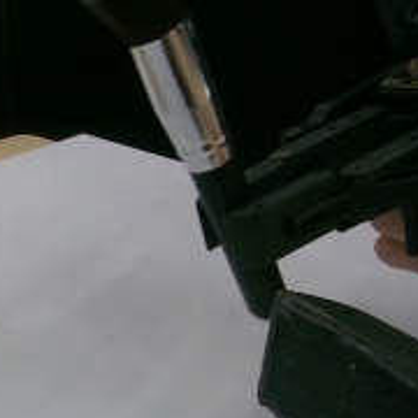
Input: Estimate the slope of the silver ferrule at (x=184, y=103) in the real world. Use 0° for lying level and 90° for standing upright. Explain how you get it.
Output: Ends: upper (x=156, y=36); lower (x=211, y=169)
Axis, lower to upper (right, down, forward): (-0.34, -0.82, -0.47)
Up: (0.21, -0.90, -0.38)
Result: 57°.
